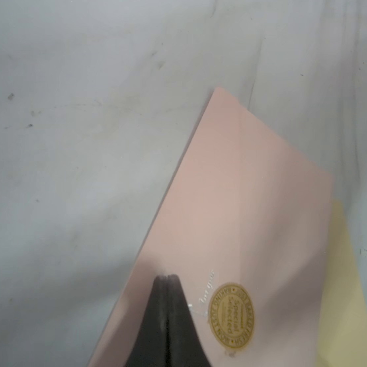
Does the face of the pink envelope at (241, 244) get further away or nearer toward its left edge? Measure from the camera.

Nearer

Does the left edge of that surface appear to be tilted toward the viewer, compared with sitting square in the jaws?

Yep

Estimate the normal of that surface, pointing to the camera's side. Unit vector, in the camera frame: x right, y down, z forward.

(0.47, -0.20, -0.86)

